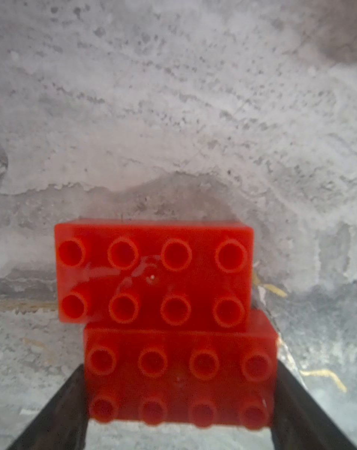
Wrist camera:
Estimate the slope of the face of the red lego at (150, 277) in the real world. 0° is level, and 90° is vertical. 1 degree
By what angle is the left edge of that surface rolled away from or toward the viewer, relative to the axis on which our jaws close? Away by 5 degrees
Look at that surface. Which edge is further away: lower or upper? Lower
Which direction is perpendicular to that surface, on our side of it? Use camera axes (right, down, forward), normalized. (-0.07, 0.10, -0.99)
